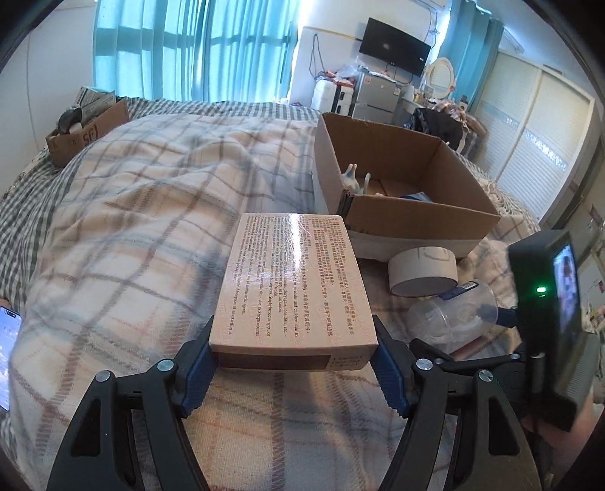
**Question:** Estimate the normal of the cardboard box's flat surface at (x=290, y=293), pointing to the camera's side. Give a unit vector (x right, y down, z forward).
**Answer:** [0.01, -0.77, -0.64]

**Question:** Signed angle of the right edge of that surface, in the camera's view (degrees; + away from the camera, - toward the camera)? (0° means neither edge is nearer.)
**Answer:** -2

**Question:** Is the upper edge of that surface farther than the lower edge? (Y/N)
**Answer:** Y

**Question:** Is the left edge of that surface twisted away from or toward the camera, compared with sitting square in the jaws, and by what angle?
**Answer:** 2 degrees away from the camera

